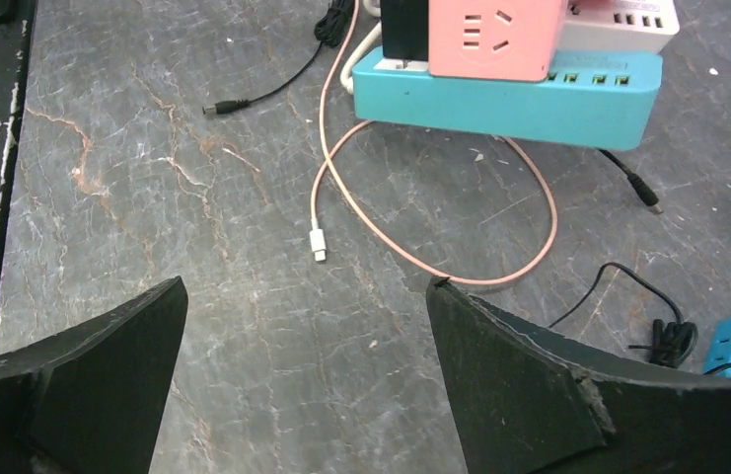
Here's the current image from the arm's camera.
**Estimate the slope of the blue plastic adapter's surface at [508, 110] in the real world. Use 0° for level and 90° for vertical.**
69 degrees

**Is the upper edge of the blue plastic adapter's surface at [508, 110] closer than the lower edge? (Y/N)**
Y

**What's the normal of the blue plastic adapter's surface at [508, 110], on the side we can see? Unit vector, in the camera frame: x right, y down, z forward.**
(-0.37, 0.60, -0.71)

